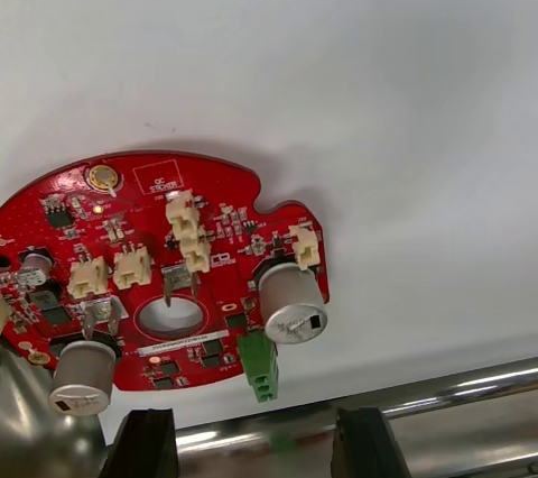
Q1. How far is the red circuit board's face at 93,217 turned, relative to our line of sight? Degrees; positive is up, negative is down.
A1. -38

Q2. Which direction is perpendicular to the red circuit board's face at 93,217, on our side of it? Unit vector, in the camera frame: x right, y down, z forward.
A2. [0.15, 0.64, -0.75]

